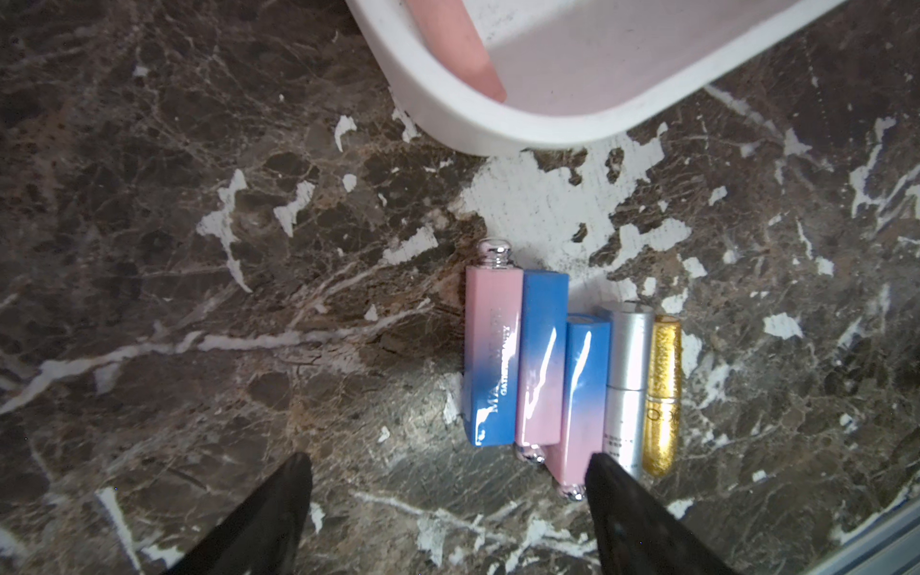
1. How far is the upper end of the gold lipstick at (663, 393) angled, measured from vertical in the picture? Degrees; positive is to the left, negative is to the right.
-3
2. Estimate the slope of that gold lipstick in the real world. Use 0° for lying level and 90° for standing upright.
0°
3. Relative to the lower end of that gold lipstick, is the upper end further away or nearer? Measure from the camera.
nearer
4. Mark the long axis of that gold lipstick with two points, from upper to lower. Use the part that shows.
(667, 315) and (659, 477)
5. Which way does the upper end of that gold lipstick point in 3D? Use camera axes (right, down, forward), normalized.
(-0.04, -0.99, -0.15)
